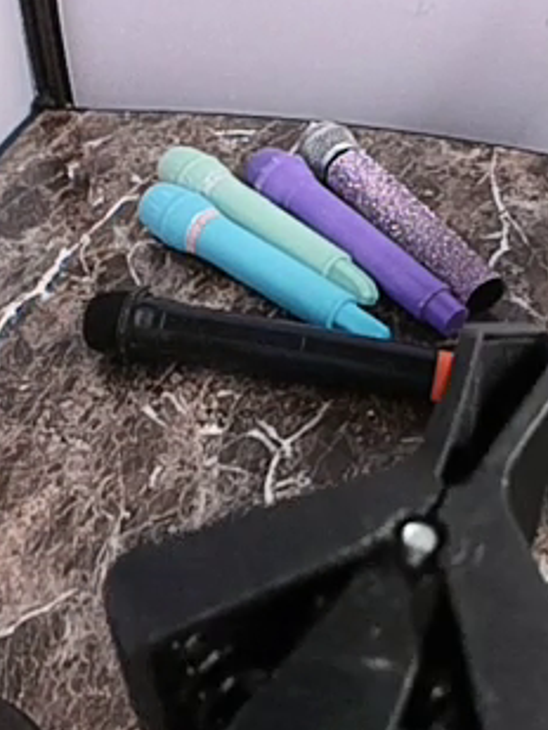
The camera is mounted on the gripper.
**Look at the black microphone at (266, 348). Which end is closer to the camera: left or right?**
the right end

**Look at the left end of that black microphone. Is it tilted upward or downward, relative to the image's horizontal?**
upward

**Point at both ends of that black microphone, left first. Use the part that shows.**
(83, 321) and (448, 382)

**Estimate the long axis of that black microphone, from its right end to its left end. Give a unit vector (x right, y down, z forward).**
x=-0.97, y=-0.17, z=0.17

